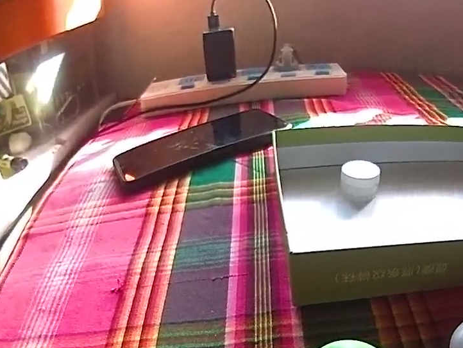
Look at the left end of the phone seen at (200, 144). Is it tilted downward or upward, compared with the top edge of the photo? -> down
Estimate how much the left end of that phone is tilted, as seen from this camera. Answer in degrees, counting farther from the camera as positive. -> -15
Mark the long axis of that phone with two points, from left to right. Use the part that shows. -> (116, 175) and (286, 119)
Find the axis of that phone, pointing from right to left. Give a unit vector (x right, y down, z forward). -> (-0.91, 0.30, -0.30)
